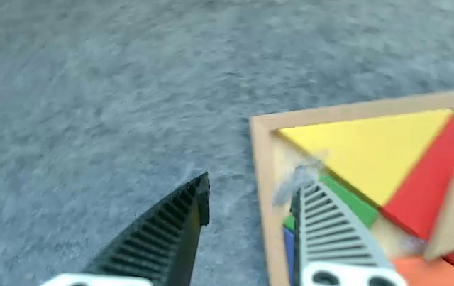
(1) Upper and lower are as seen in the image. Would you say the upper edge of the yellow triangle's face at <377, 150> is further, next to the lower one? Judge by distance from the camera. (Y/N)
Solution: Y
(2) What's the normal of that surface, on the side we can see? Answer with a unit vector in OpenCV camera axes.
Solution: (-0.08, -0.23, -0.97)
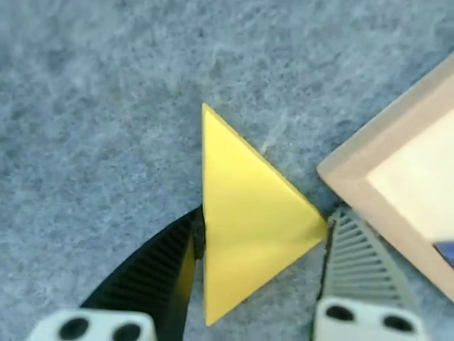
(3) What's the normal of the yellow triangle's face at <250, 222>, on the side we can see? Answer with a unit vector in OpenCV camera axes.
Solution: (0.00, 0.46, -0.89)
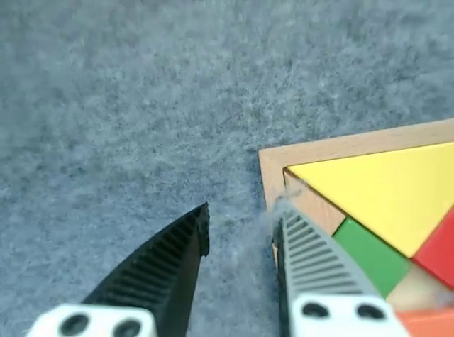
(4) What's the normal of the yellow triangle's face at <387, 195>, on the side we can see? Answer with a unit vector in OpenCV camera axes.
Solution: (-0.08, 0.02, -1.00)
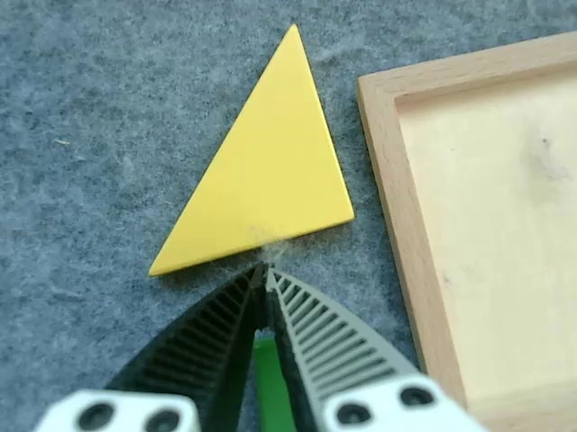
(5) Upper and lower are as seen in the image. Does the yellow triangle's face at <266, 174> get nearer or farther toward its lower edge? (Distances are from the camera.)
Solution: nearer
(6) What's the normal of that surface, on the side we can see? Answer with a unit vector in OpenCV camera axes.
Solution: (-0.03, -0.10, -0.99)
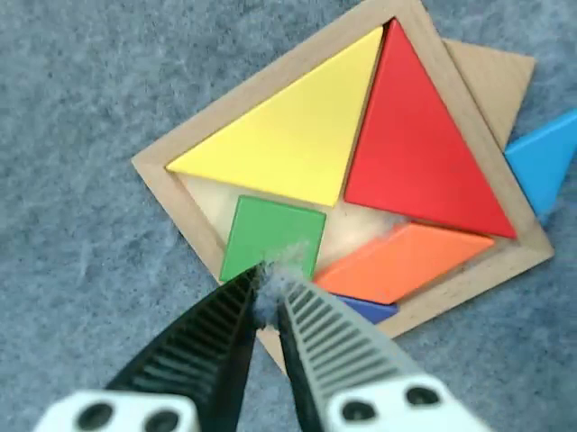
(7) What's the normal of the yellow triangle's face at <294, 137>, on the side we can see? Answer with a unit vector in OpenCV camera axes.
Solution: (-0.06, 0.24, -0.97)
